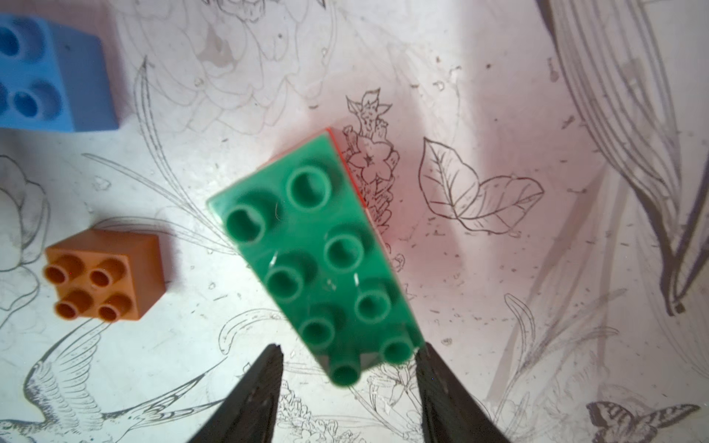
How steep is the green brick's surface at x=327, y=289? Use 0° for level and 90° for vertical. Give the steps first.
Normal (right, down, forward): (0.13, 0.33, -0.93)
Up: (0.08, 0.37, -0.93)
Result: 4°
